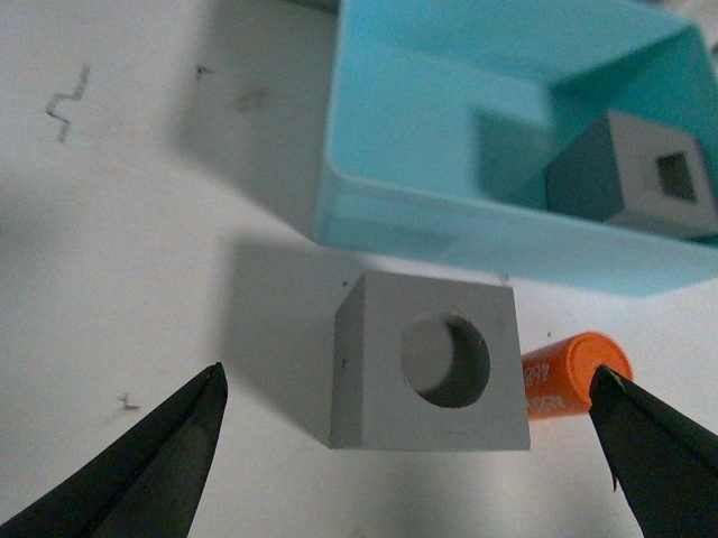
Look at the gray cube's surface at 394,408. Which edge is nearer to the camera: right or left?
the left edge
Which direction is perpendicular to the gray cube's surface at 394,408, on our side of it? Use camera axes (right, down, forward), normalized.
(0.24, -0.40, -0.88)
